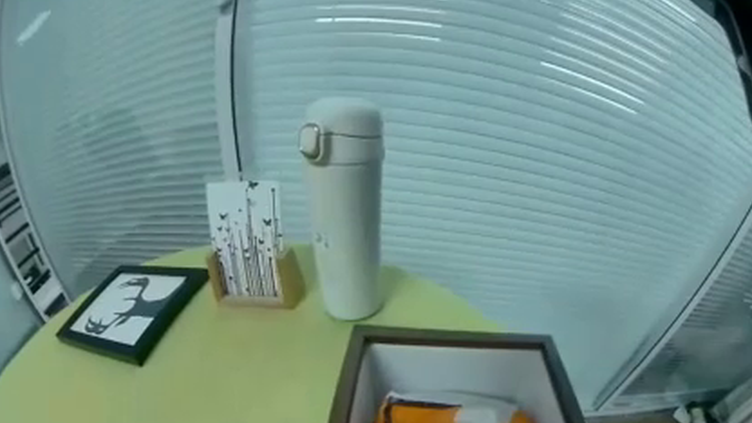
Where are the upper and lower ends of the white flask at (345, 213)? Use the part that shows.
(344, 98) and (356, 320)

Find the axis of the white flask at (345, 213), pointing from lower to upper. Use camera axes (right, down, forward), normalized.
(0.01, -0.92, -0.40)

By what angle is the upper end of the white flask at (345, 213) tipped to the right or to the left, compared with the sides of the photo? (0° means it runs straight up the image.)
Left by 3 degrees

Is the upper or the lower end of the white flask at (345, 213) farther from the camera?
Lower

